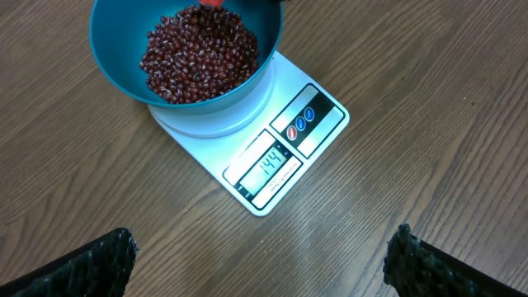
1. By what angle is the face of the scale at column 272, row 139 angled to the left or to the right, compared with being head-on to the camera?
4° right.
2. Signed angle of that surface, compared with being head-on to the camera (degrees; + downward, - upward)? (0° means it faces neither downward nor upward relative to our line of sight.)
-13
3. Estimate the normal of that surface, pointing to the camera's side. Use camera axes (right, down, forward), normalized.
x=0.04, y=-0.18, z=-0.98
